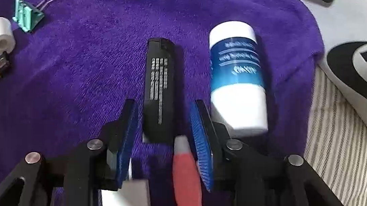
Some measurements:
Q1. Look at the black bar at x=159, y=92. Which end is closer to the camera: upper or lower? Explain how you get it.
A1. Ends: upper x=162, y=38; lower x=156, y=146
Axis, lower to upper (right, down, forward): (0.01, -0.96, 0.28)
Result: the lower end

